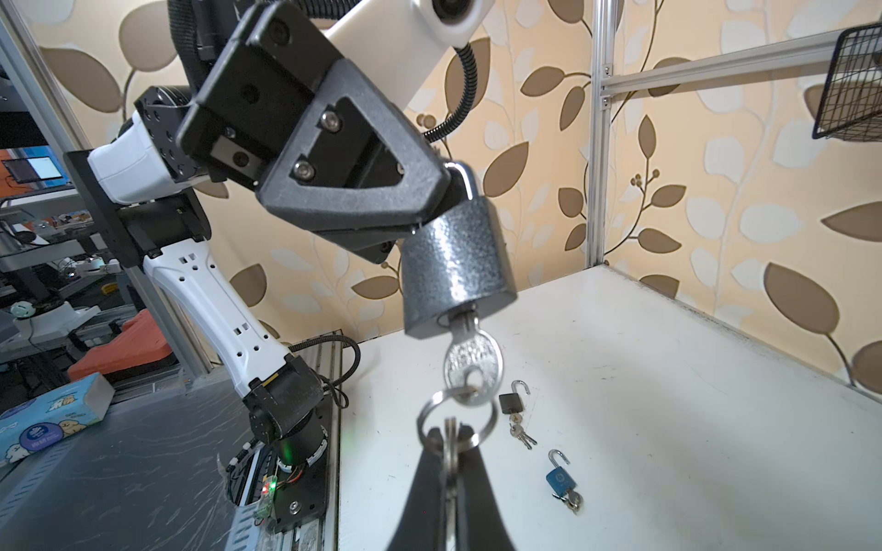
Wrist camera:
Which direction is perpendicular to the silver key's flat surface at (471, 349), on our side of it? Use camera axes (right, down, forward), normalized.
(-0.57, -0.20, -0.80)
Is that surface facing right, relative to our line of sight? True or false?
False.
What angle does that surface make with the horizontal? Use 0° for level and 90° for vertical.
53 degrees.
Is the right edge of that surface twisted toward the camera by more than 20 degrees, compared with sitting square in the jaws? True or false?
True.
